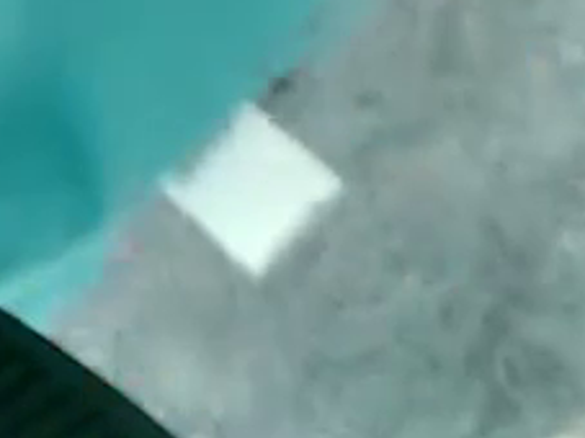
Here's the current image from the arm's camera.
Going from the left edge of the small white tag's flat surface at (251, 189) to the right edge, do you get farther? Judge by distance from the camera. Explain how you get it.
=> Normal (right, down, forward): [0.44, 0.67, -0.60]
Result: Yes
